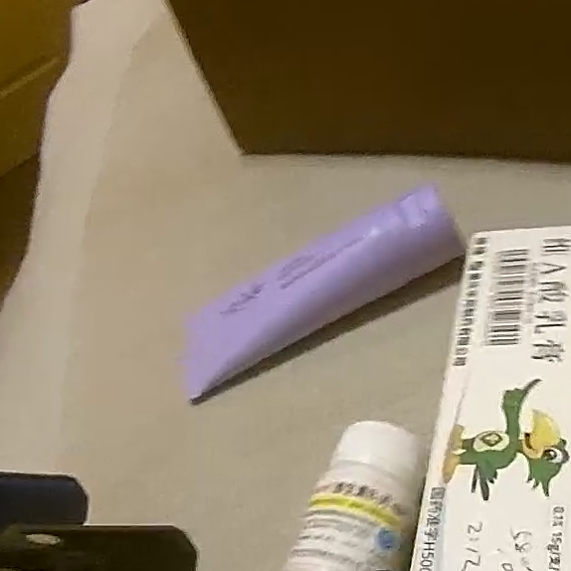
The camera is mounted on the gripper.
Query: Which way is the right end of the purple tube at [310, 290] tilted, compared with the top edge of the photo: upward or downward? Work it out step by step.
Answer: Ends: right [449, 212]; left [174, 373]
Result: up
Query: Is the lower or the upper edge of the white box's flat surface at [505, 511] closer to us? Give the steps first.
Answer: Normal (right, down, forward): x=-0.39, y=-0.70, z=-0.60
Result: lower
